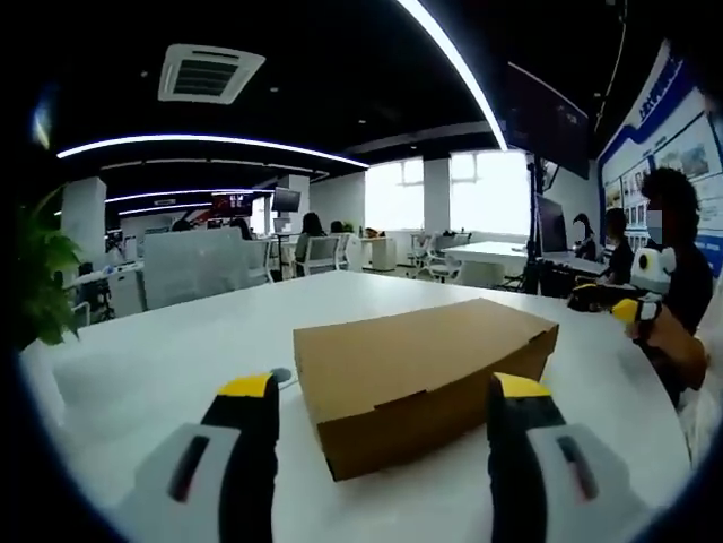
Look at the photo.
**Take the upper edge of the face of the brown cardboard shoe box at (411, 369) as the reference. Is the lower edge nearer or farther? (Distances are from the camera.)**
nearer

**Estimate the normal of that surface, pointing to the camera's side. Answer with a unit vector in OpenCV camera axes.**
(-0.04, -0.98, -0.18)

